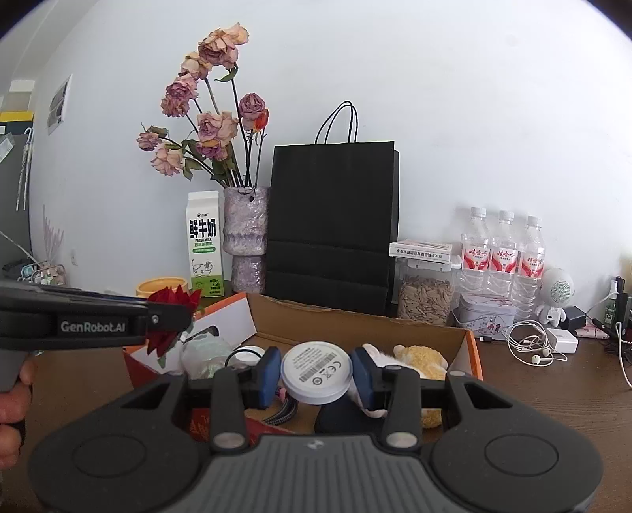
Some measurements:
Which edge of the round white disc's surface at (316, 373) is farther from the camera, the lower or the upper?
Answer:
upper
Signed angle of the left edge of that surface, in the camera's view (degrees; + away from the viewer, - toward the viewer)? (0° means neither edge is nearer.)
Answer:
-3
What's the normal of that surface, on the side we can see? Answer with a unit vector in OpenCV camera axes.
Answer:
[0.04, -0.89, -0.45]
